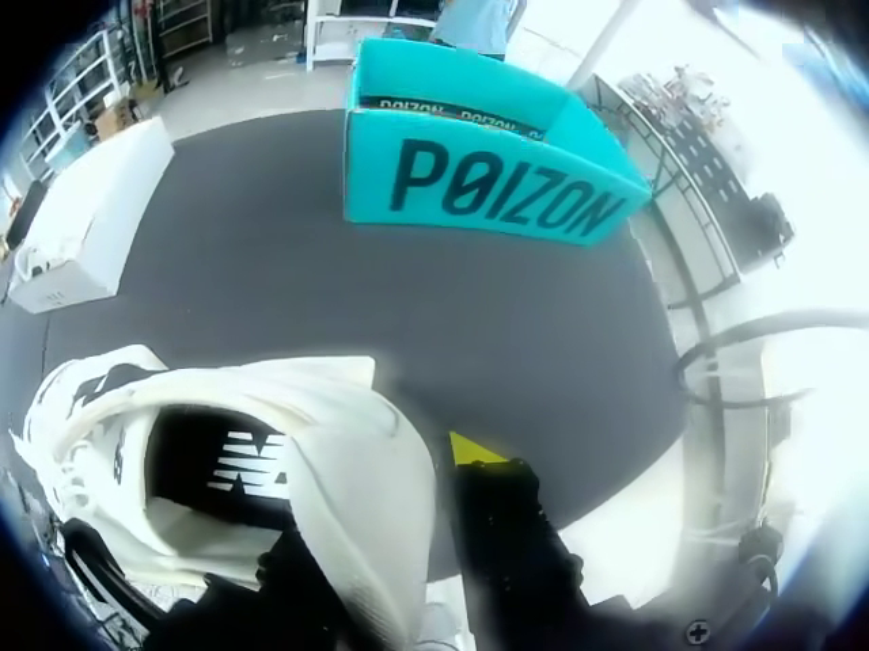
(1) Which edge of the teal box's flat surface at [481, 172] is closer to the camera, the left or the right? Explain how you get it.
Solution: Normal (right, down, forward): (0.12, 0.94, -0.32)
Result: The left edge.
